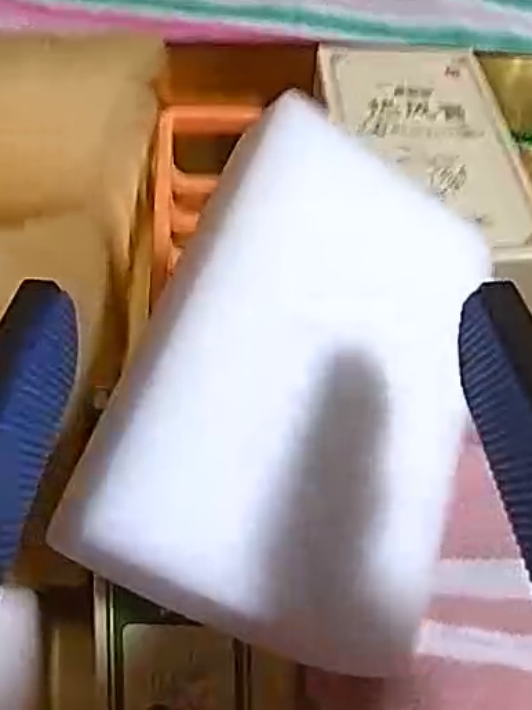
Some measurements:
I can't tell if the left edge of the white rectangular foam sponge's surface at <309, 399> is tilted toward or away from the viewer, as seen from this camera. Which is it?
Toward.
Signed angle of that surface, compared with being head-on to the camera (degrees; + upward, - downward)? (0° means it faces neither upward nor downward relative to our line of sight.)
16
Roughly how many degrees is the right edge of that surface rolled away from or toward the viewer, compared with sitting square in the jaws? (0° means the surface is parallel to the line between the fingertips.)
Away by 27 degrees.
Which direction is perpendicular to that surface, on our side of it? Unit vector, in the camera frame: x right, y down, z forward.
[0.47, -0.28, -0.84]
